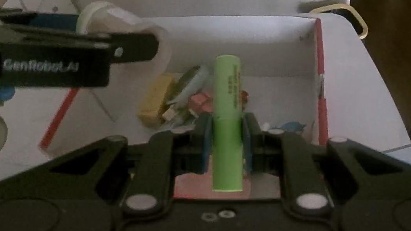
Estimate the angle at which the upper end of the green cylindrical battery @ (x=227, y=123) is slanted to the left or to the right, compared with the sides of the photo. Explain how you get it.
Ends: upper (x=227, y=55); lower (x=228, y=191)
Result: 0 deg.
